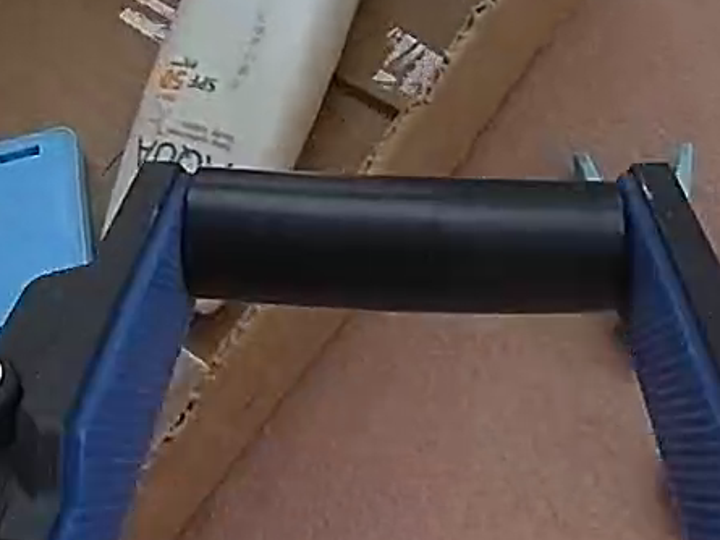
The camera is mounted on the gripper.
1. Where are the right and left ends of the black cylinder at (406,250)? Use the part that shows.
(630,258) and (183,231)
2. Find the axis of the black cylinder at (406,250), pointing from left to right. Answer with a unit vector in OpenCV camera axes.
[1.00, 0.07, -0.02]
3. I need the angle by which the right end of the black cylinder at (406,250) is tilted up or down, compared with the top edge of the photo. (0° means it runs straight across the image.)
4 deg down.
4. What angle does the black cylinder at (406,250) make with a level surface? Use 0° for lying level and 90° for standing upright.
9 deg.
